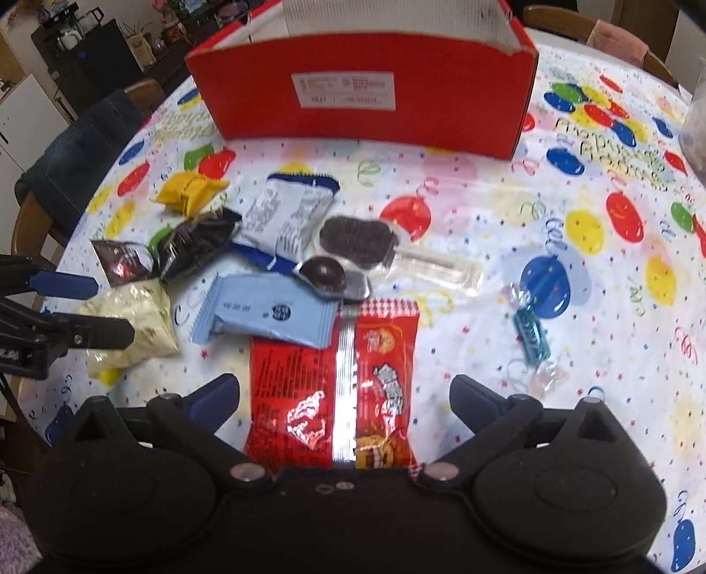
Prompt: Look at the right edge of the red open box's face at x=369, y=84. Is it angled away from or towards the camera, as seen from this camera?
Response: towards

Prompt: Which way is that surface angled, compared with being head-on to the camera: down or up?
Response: down

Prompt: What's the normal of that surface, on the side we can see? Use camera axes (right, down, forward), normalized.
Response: x=-0.25, y=0.90, z=-0.36

